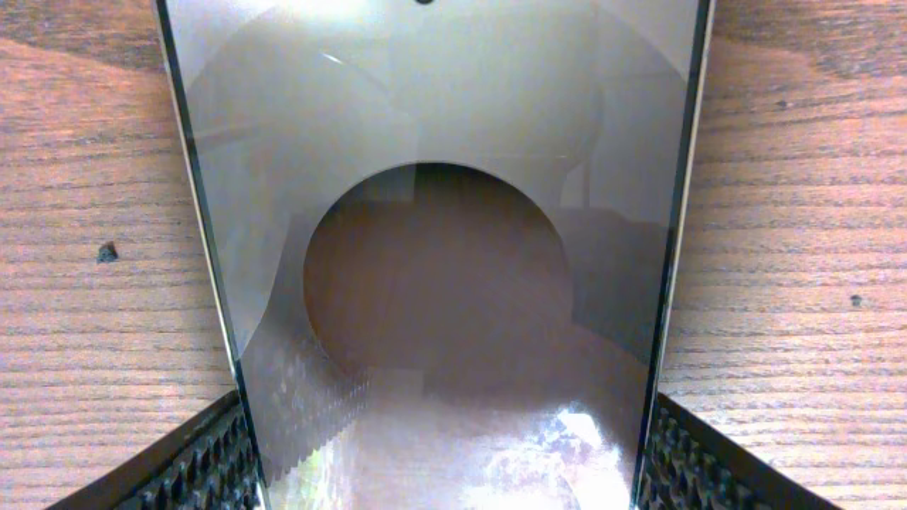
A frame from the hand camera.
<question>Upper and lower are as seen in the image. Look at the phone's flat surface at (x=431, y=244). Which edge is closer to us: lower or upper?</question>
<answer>upper</answer>
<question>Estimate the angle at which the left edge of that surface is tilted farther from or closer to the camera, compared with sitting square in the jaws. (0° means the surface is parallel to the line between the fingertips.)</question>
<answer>farther by 1 degree</answer>
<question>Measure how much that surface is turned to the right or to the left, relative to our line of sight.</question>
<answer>left by 5 degrees</answer>
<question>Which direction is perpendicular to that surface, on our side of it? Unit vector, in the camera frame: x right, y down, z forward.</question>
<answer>x=-0.03, y=0.36, z=-0.93</answer>
